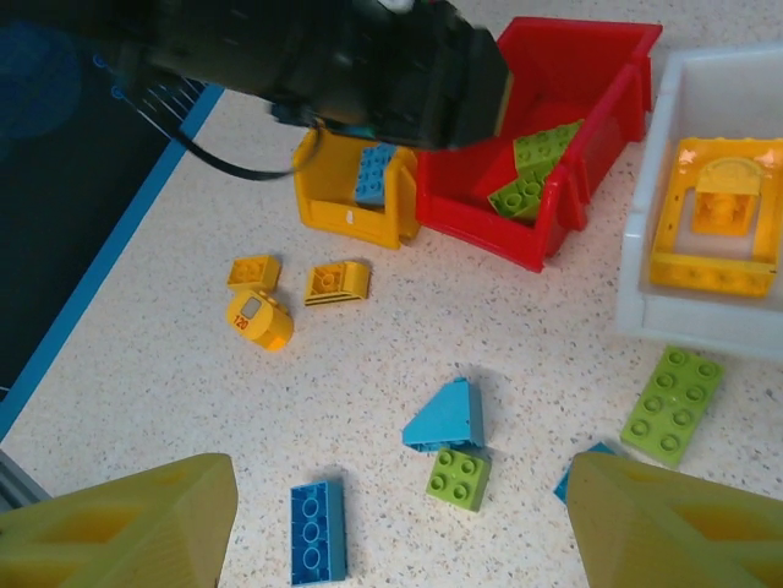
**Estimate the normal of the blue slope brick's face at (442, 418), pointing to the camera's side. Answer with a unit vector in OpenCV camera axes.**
x=-0.44, y=-0.44, z=-0.78

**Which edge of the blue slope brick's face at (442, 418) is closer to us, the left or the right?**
right

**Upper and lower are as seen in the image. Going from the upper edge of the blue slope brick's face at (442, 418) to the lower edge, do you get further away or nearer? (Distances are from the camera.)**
nearer

